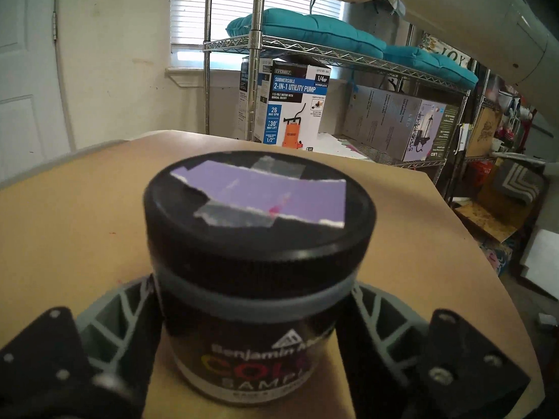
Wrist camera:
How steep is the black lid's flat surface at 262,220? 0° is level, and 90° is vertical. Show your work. Normal (right, down, forward): [0.15, -0.81, -0.56]
Up: [0.14, -0.86, -0.48]
Result: 5°.
